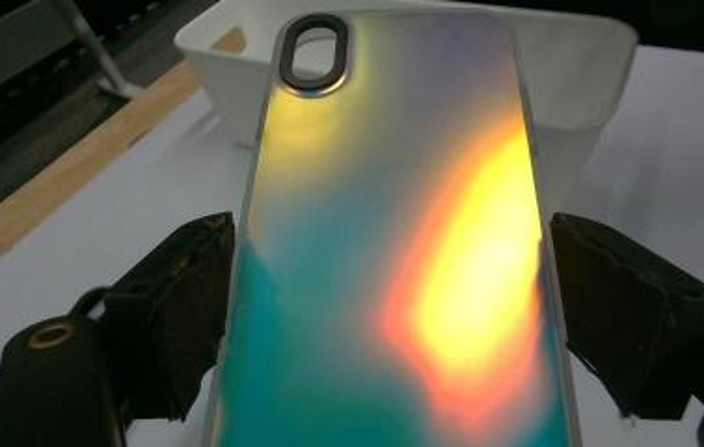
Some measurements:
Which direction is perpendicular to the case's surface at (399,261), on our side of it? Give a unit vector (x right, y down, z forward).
(-0.05, -0.40, -0.91)
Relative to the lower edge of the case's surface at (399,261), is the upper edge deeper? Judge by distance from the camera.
Yes
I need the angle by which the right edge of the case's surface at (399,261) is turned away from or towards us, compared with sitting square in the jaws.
Towards us by 3°
